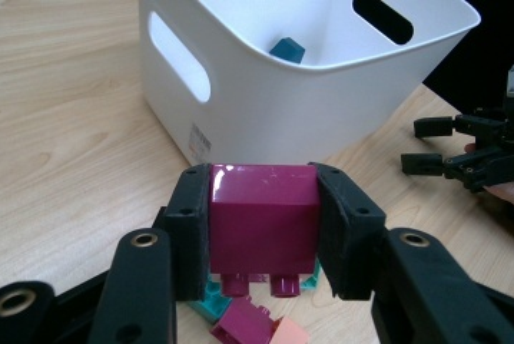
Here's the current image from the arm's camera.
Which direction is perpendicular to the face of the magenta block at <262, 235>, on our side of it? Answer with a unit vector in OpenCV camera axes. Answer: [0.05, 0.27, -0.96]
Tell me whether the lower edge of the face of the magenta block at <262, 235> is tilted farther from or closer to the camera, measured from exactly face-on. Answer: farther
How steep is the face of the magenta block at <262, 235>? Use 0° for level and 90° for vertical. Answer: 53 degrees
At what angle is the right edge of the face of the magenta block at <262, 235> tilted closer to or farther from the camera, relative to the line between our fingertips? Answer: 2 degrees closer
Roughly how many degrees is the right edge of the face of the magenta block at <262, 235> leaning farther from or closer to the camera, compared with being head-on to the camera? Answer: 4 degrees farther
